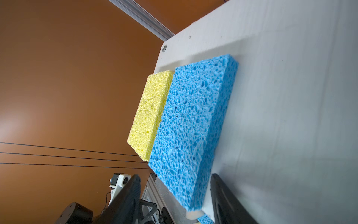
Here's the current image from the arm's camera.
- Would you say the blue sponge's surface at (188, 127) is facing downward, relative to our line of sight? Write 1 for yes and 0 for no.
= 0
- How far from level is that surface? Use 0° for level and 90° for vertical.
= 0°.
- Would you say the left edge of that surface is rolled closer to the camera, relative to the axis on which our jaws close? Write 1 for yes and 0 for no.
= 0
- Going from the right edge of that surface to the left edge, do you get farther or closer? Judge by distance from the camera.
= Farther.
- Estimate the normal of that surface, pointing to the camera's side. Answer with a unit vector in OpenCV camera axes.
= (-0.75, -0.26, -0.61)
